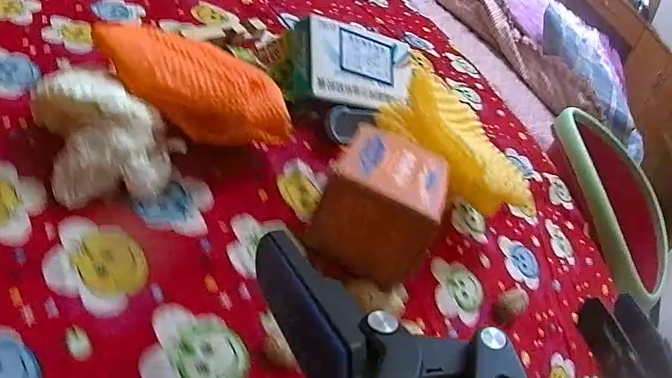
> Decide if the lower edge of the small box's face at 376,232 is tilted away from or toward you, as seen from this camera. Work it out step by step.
Normal (right, down, forward): [-0.28, 0.52, -0.81]
Result: away
